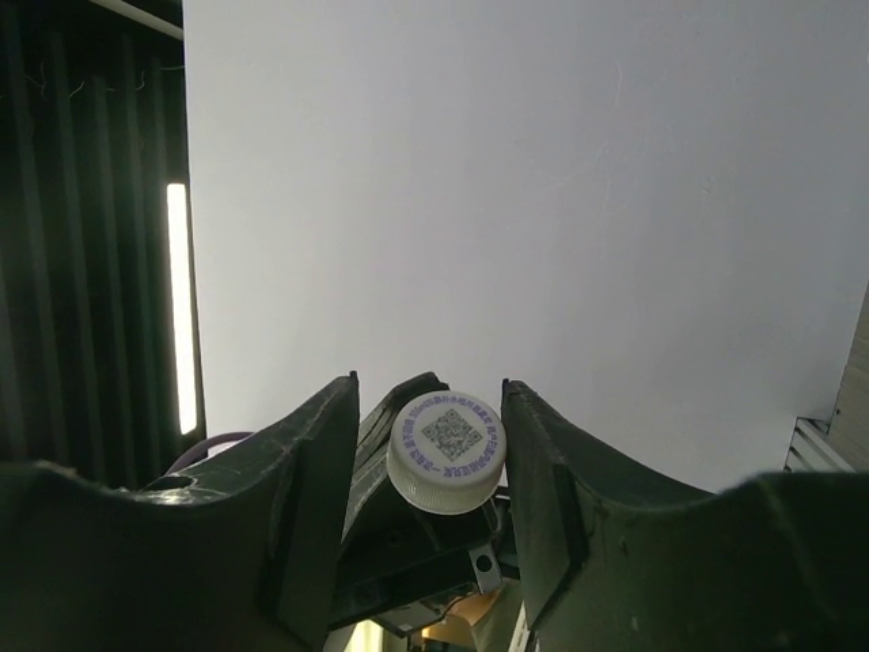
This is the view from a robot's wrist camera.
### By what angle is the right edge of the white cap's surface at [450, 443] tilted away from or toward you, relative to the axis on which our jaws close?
toward by 3 deg

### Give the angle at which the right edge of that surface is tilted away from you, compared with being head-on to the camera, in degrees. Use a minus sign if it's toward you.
-1

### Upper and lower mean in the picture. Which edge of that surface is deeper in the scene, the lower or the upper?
upper

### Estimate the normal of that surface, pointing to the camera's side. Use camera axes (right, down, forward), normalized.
x=-0.04, y=-0.69, z=-0.72

